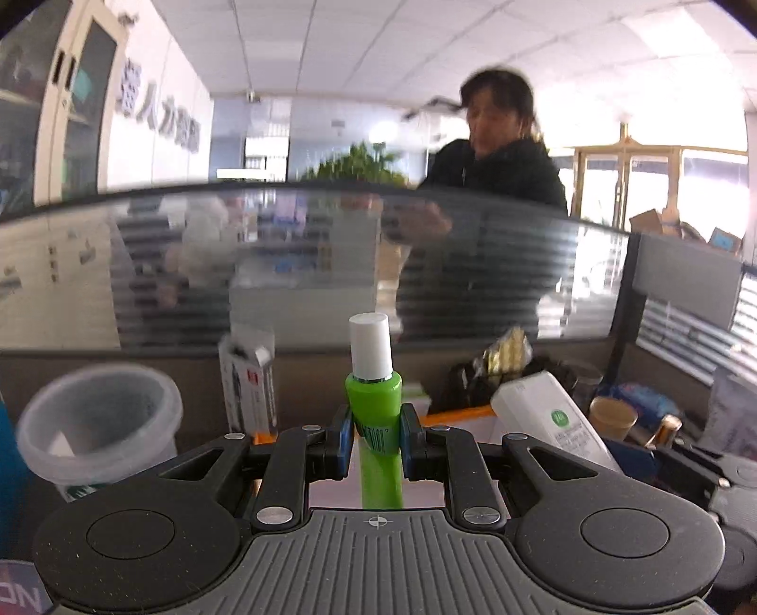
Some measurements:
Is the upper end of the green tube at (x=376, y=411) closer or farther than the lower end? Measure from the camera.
closer
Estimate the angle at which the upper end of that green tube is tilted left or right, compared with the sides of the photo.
5 deg left
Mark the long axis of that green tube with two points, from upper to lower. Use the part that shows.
(x=367, y=312) and (x=386, y=510)
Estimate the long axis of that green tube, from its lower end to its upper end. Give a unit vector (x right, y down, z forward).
x=-0.08, y=-0.99, z=-0.09
